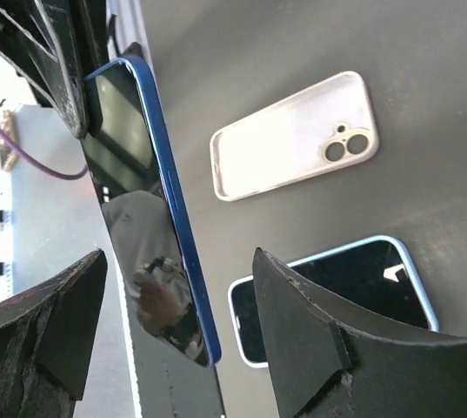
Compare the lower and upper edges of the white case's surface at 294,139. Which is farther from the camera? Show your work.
Normal (right, down, forward): [-0.57, -0.13, -0.81]
Result: The upper edge.
